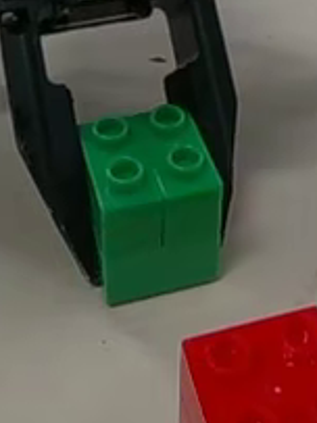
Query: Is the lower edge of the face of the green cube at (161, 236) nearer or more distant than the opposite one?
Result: more distant
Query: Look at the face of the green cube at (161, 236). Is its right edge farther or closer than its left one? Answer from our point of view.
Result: farther
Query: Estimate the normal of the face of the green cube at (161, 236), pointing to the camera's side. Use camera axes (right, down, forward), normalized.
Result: x=0.25, y=0.77, z=-0.58
